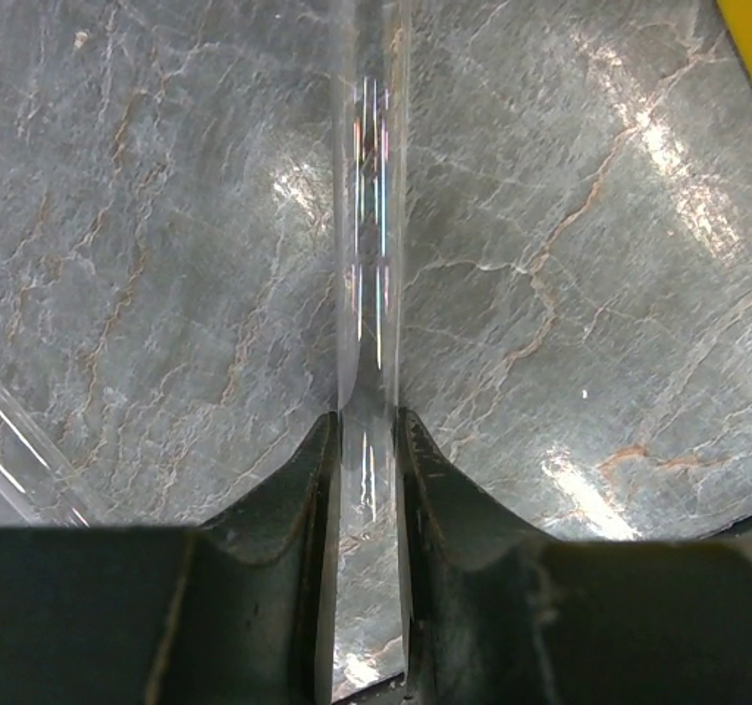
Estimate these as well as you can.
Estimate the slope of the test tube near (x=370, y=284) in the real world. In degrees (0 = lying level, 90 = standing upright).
0°.
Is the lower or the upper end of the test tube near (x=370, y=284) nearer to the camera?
The upper end.
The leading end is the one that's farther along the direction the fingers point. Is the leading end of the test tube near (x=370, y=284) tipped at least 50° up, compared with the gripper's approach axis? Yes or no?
Yes.
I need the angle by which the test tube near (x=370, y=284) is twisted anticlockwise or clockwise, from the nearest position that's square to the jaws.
Clockwise by 2°.
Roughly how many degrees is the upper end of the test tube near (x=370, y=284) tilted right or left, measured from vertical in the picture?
Right by 1°.
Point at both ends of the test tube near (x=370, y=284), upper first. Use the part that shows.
(x=375, y=0) and (x=365, y=541)
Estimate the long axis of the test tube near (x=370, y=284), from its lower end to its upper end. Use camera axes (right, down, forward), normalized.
[0.02, -0.88, -0.47]
